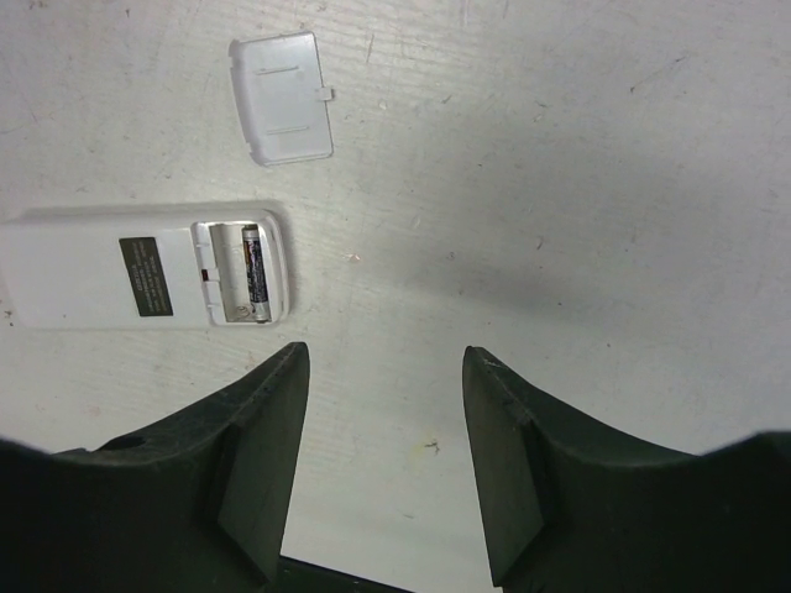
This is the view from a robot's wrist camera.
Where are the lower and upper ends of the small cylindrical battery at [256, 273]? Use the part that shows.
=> [262, 321] and [249, 225]
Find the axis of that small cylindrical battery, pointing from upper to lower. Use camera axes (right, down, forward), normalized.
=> x=0.03, y=0.94, z=0.34
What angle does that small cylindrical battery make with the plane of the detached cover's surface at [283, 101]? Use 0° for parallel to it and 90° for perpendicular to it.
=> 1 deg
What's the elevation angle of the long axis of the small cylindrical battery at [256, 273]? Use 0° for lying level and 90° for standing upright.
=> 1 deg
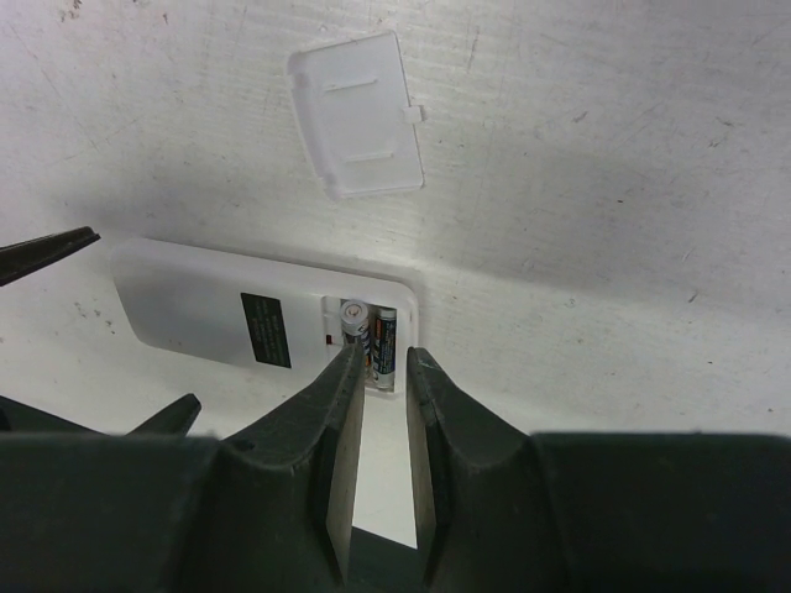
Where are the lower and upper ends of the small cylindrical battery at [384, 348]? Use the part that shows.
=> [383, 389] and [386, 308]
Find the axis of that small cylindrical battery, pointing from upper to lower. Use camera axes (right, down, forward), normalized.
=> x=-0.04, y=0.83, z=0.56
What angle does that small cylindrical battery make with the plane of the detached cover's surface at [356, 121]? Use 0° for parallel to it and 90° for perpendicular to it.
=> 2 deg
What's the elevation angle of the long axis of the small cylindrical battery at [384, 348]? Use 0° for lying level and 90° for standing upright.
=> 2 deg
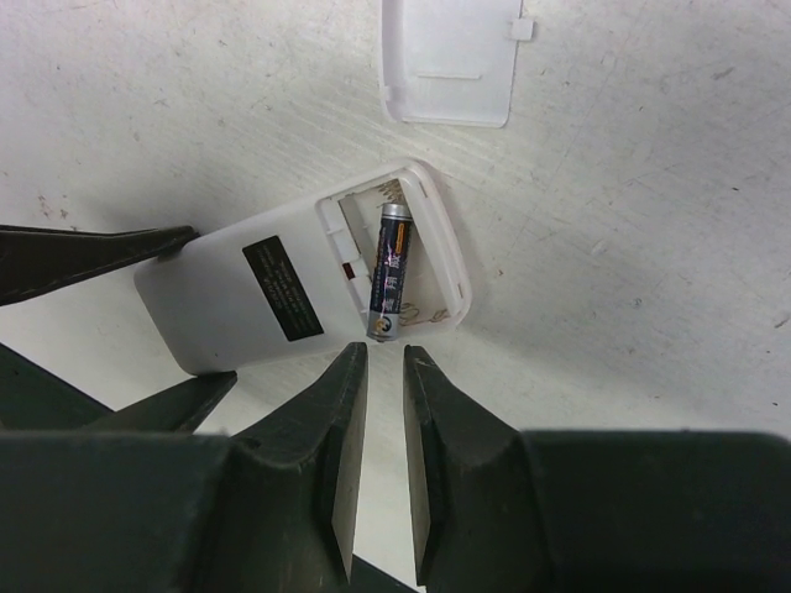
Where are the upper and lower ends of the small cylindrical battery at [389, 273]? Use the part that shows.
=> [400, 203] and [379, 341]
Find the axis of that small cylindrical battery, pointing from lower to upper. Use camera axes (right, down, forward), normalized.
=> x=0.15, y=-0.93, z=-0.34
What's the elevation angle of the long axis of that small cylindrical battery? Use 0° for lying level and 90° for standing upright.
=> 12 deg
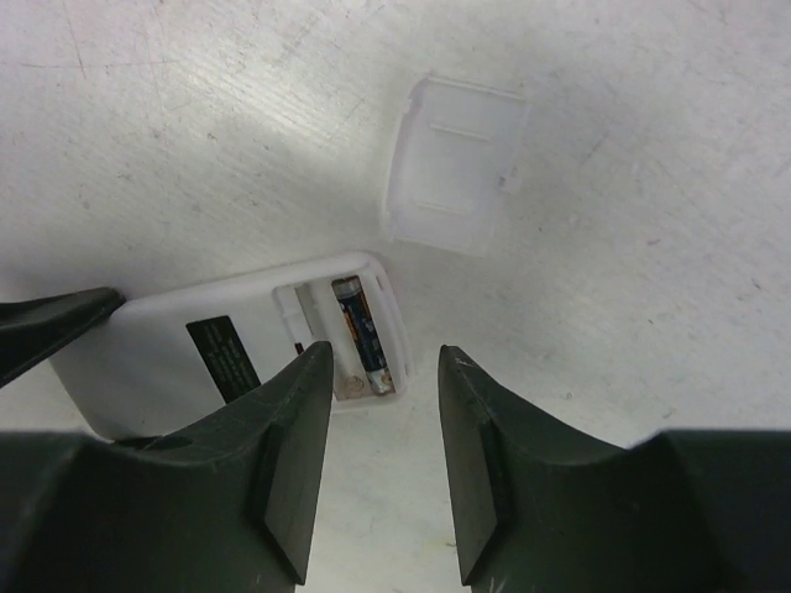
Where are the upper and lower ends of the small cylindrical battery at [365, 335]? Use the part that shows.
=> [344, 277] and [385, 394]
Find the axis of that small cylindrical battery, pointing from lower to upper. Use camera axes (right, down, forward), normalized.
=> x=-0.27, y=-0.88, z=-0.39
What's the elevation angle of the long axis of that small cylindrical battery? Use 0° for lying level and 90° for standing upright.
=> 3 deg
